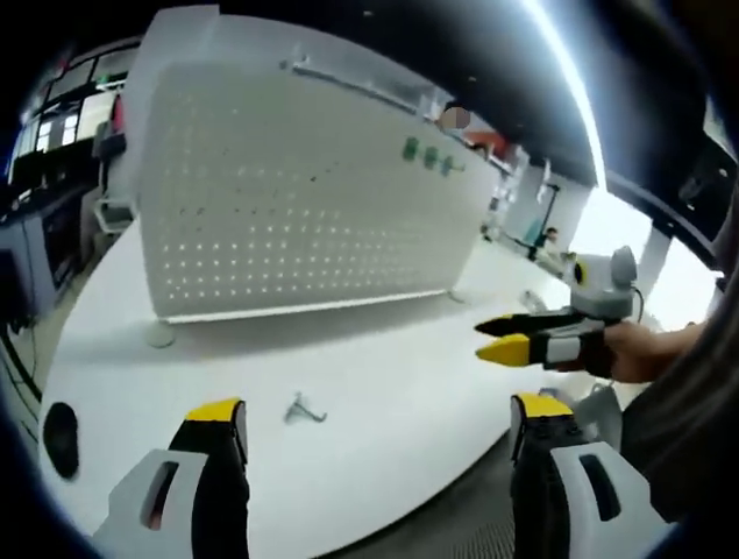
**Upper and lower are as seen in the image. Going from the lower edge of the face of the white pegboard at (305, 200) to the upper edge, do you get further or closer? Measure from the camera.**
Closer

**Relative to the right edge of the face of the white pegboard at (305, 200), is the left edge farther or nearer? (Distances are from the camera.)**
Nearer

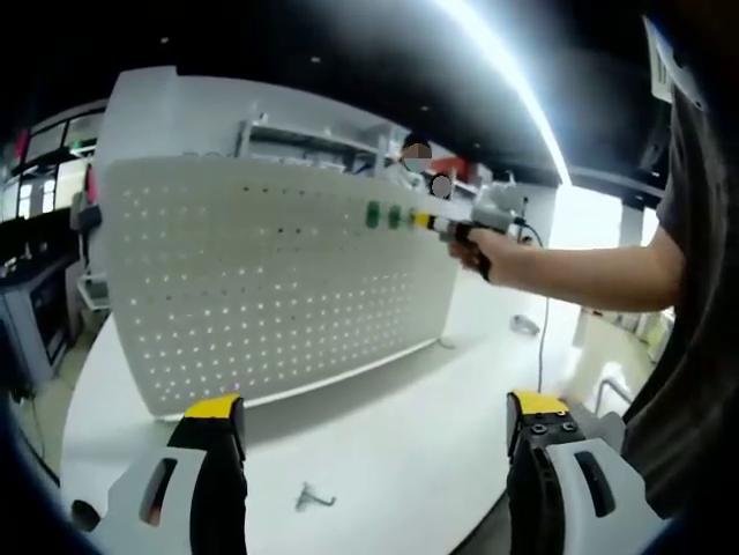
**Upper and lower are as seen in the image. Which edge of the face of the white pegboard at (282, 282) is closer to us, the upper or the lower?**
Upper

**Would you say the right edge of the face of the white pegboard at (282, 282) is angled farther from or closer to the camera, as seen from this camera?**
Farther

